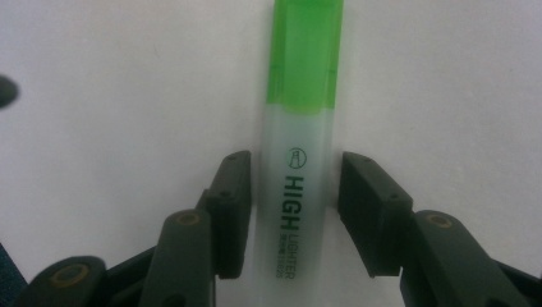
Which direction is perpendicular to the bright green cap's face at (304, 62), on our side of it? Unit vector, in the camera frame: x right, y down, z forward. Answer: (0.00, 0.13, -0.99)
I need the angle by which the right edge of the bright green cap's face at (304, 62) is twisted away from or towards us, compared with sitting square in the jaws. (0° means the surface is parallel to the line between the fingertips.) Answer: Towards by 1°.
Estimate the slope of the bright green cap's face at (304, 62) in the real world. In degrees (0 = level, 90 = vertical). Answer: 1°.
